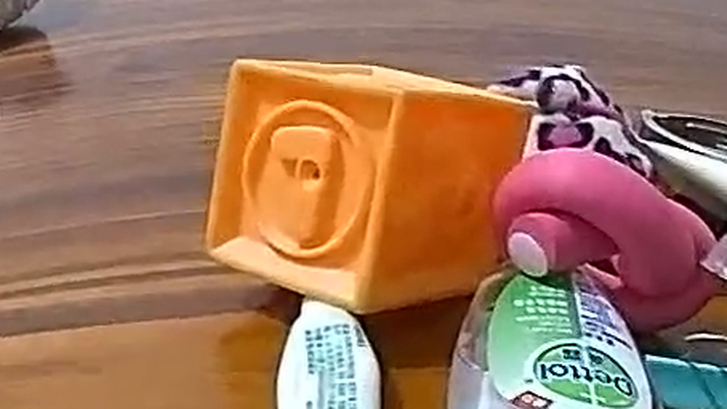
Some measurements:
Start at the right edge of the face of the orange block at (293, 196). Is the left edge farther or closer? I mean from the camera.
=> Farther
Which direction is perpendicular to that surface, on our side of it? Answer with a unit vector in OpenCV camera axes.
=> [-0.63, 0.04, -0.77]
